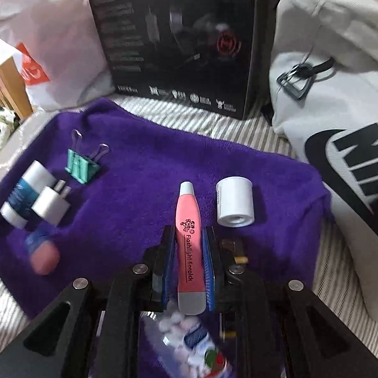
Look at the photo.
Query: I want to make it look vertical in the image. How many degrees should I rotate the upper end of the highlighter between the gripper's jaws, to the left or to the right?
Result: turn it 3° right
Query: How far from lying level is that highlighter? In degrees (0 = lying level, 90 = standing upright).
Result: 1°
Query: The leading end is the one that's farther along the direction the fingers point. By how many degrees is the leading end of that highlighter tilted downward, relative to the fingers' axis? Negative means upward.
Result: -42
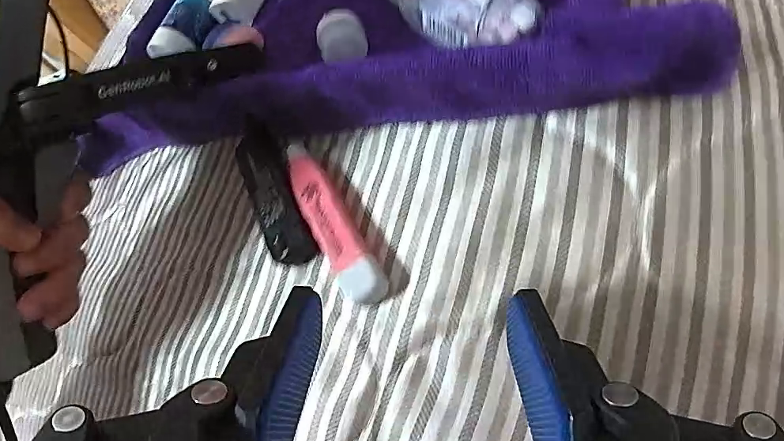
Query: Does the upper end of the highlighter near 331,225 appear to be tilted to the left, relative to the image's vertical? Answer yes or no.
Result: yes
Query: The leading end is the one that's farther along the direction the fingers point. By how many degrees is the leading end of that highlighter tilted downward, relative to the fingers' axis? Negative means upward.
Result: -30
